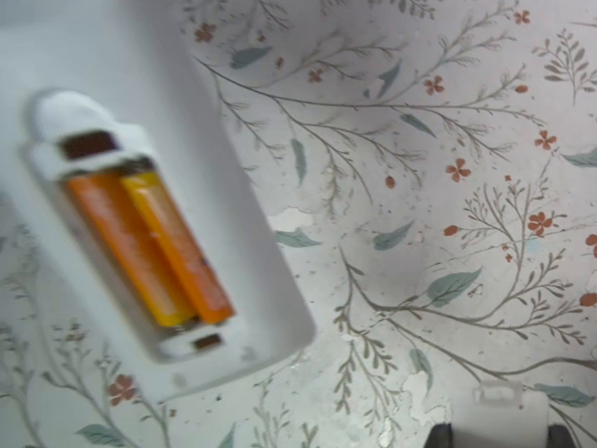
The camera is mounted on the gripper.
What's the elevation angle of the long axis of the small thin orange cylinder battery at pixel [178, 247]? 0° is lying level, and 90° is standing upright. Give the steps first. Ends: upper [129, 164]; lower [222, 321]
Axis, lower to upper (right, down, forward): x=-0.40, y=-0.91, z=-0.04
Up: x=-0.55, y=-0.36, z=-0.75
Result: 35°.
